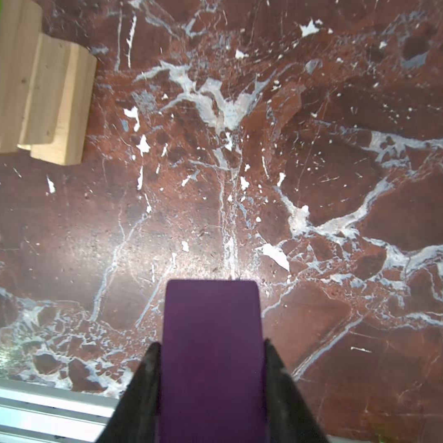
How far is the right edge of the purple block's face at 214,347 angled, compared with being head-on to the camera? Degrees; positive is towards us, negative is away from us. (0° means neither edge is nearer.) 2
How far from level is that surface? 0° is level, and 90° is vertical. 39 degrees
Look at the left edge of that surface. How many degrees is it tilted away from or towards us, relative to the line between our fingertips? 4 degrees away from us
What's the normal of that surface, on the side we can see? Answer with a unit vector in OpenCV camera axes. x=-0.01, y=-0.39, z=-0.92
